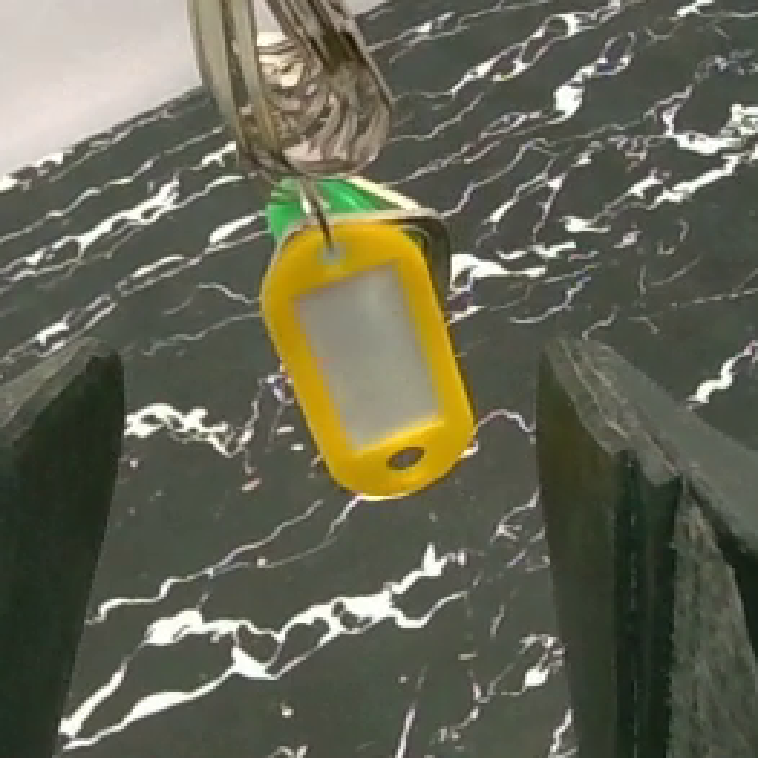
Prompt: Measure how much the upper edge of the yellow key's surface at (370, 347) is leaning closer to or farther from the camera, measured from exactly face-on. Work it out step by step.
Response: Normal (right, down, forward): x=0.12, y=0.58, z=-0.80
Result: Closer to the camera by 34 degrees

